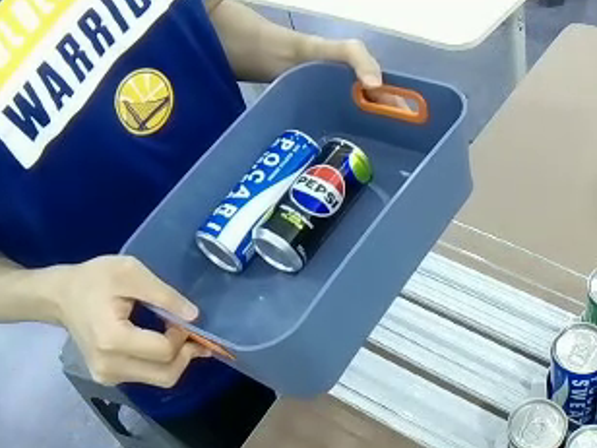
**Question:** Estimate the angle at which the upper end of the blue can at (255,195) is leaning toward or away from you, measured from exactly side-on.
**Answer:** Away by 18 degrees.

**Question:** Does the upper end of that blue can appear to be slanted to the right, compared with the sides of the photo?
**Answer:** Yes.

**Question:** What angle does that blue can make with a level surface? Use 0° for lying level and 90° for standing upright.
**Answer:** 6 degrees.

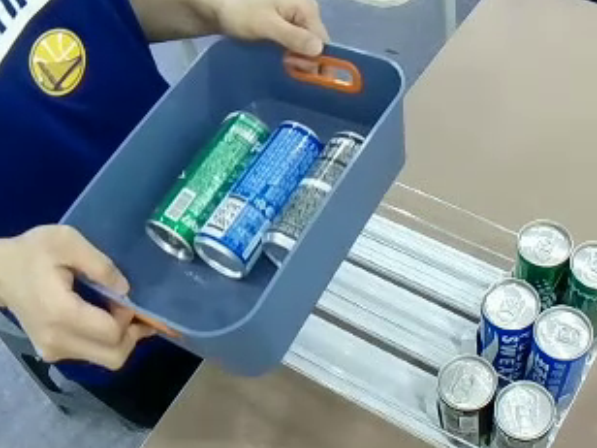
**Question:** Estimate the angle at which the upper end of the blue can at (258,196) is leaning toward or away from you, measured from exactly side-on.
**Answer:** Away by 26 degrees.

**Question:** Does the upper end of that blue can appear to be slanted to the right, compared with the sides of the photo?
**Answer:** Yes.

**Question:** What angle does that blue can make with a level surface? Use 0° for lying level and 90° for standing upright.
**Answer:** 0 degrees.

